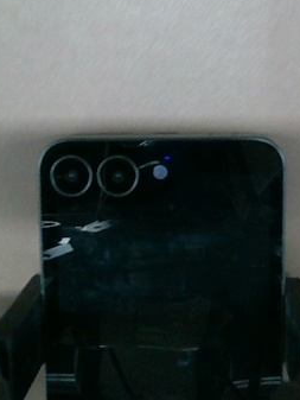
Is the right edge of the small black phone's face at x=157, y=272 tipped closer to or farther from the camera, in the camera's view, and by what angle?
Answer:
Closer to the camera by 3°.
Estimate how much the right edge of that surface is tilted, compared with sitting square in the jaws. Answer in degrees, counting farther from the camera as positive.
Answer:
2
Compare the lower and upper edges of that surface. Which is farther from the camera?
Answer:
The lower edge.
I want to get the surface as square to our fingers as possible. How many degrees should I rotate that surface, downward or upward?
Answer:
Turn it downward by 4°.
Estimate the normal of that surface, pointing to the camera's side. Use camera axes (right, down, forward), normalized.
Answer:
x=-0.07, y=0.19, z=-0.98
